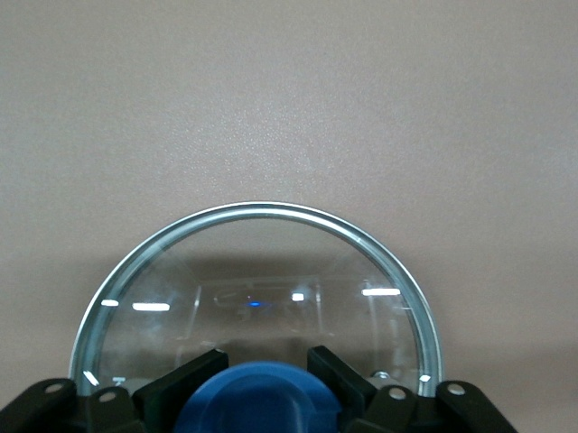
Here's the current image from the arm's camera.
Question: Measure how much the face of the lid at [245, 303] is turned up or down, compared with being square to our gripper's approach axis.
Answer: 2 deg up

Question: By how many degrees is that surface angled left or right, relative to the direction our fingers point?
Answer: 4 deg right

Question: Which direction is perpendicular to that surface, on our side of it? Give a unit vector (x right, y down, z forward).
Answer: (0.06, 0.03, -1.00)

